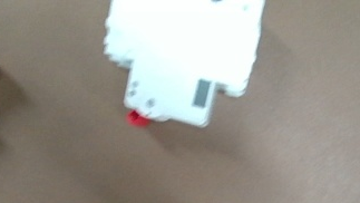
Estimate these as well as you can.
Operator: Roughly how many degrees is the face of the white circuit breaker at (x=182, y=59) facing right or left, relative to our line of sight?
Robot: Left by 6°
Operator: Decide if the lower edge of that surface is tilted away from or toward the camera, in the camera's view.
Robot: Toward the camera
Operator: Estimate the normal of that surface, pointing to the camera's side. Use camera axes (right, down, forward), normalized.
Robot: x=-0.11, y=-0.09, z=-0.99
